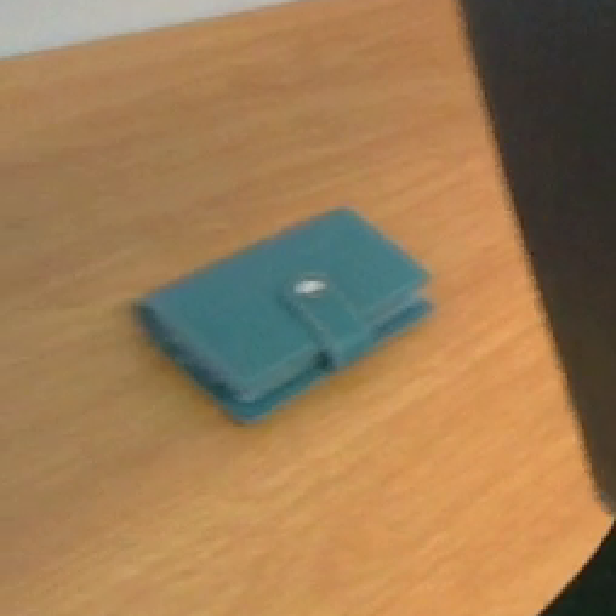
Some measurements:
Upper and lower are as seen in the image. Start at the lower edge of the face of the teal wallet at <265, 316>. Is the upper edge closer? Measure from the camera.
no
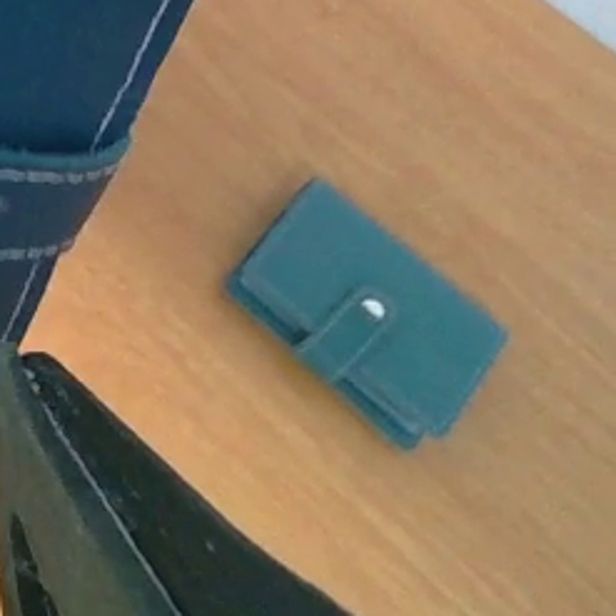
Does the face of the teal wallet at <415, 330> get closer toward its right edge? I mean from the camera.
no
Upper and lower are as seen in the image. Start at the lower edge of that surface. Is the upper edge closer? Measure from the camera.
no
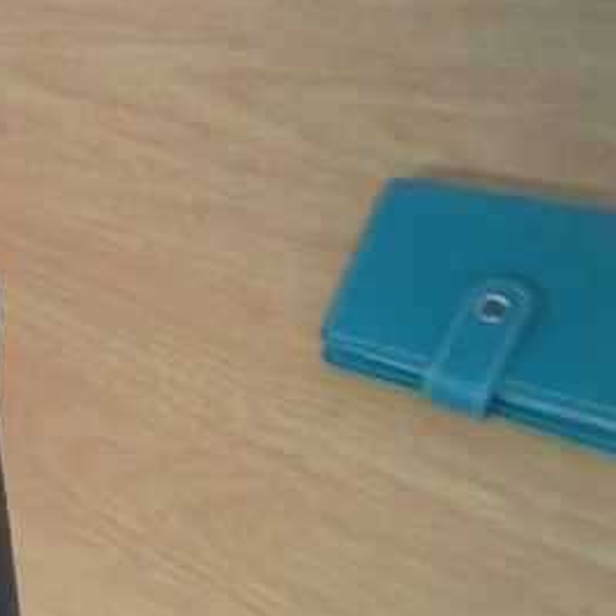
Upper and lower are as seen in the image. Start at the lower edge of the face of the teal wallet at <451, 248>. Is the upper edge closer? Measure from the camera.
no
